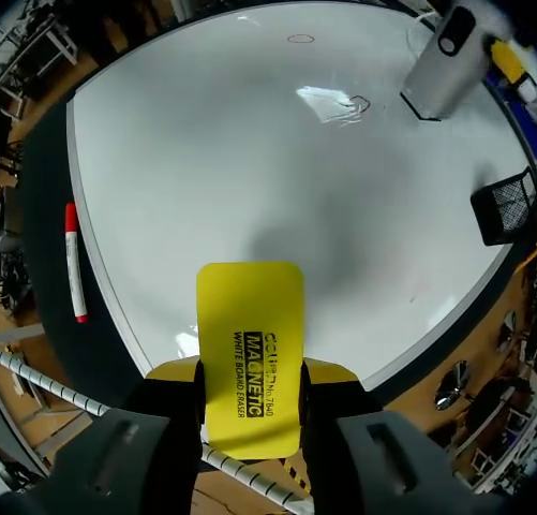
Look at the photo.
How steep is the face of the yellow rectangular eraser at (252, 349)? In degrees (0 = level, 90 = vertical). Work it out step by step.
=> Normal (right, down, forward): x=0.10, y=-0.16, z=-0.98
Up: x=0.02, y=-0.05, z=-1.00
Result: 8 degrees
